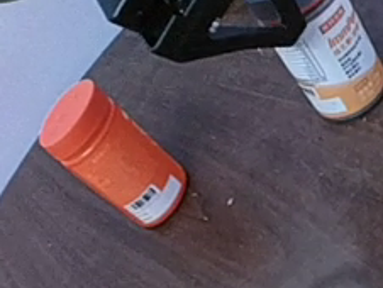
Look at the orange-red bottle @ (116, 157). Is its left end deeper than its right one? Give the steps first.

Ends: left (57, 101); right (177, 210)
Axis, right to left (right, down, forward): x=-0.61, y=-0.60, z=-0.52
Result: no

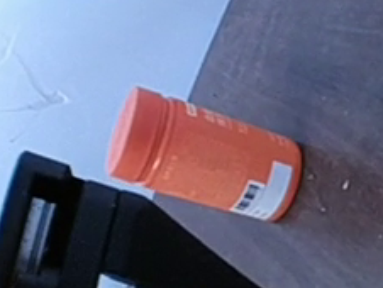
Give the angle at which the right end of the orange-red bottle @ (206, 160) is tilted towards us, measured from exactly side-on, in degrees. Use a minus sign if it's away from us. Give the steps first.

Ends: right (297, 189); left (115, 129)
Axis, left to right (right, down, forward): x=0.92, y=0.30, z=0.26
Result: -17

